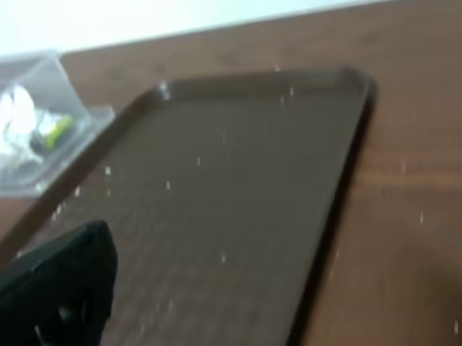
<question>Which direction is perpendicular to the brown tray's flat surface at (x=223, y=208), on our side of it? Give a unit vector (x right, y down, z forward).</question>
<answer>[-0.39, -0.70, -0.60]</answer>
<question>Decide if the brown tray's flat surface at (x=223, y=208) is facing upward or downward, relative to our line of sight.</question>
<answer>Upward.</answer>
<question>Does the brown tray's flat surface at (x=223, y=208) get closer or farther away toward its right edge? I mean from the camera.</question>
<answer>Closer.</answer>
